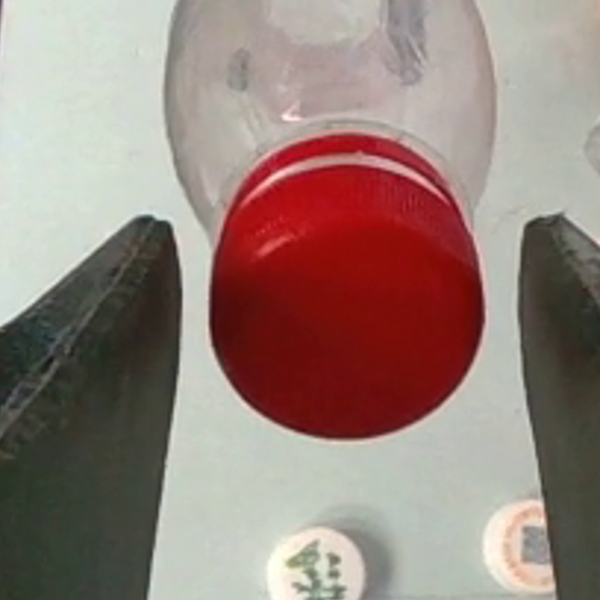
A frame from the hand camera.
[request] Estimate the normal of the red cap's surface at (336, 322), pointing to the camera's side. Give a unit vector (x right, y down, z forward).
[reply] (0.01, 0.51, -0.86)
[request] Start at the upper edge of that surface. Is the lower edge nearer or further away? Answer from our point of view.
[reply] further away
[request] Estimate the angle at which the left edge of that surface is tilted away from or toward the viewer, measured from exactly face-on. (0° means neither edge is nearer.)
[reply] 3° toward the viewer
